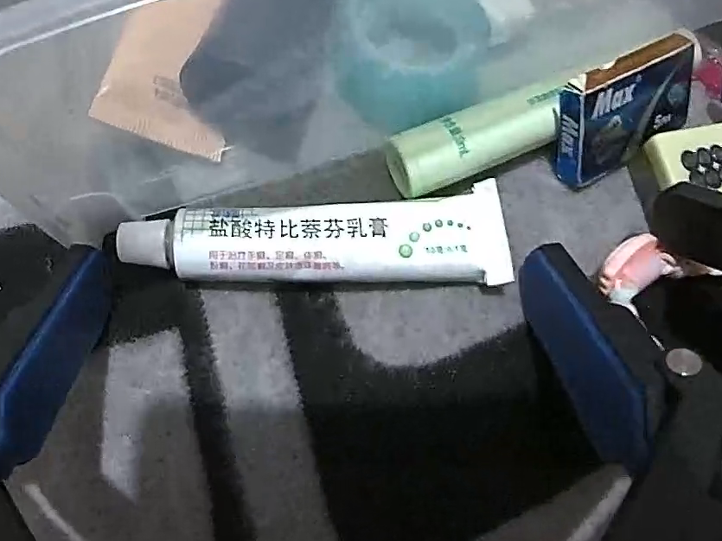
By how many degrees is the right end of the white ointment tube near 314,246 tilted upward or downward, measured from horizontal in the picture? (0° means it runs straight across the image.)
Up by 2 deg

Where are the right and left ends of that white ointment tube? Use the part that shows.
512,233 and 117,245

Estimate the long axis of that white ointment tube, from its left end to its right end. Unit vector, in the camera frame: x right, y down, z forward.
[0.99, -0.05, 0.15]

